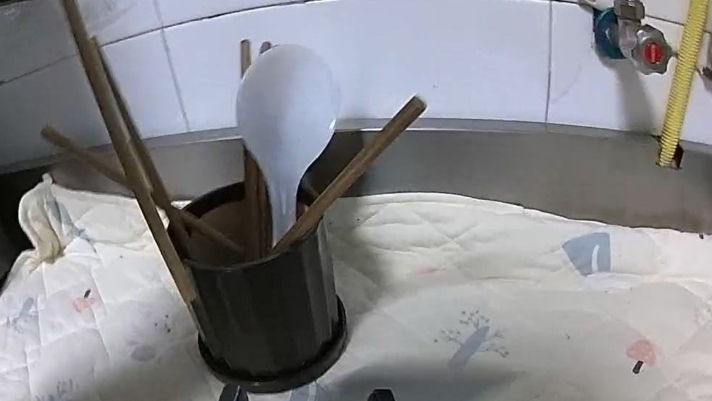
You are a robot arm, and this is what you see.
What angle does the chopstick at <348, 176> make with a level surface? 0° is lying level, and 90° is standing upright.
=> 47 degrees
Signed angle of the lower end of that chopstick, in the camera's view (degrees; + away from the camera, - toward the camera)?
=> 35
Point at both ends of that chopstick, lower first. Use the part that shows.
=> <275, 254> and <422, 100>
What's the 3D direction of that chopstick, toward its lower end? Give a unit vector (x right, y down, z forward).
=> [-0.59, 0.58, 0.57]
